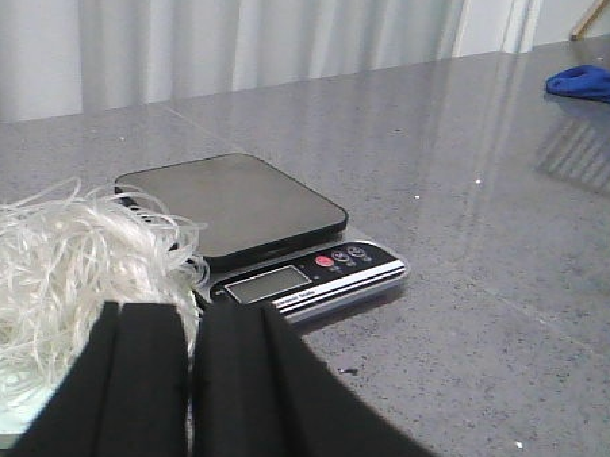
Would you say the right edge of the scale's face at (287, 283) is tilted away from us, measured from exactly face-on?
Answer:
Yes
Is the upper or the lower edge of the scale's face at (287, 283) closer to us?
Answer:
Lower
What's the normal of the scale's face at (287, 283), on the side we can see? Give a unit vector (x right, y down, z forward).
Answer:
[0.17, -0.83, -0.53]
